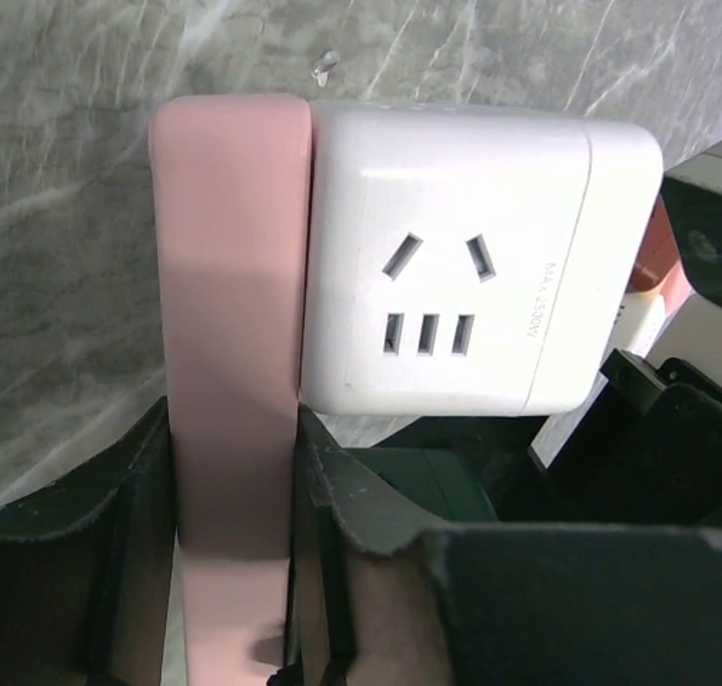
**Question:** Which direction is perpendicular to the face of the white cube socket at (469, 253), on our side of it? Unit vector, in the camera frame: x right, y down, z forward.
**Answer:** [0.15, 0.41, -0.90]

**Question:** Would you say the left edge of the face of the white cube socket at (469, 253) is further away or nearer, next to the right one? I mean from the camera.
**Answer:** nearer

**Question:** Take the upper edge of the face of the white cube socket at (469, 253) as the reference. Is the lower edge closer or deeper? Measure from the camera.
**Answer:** deeper

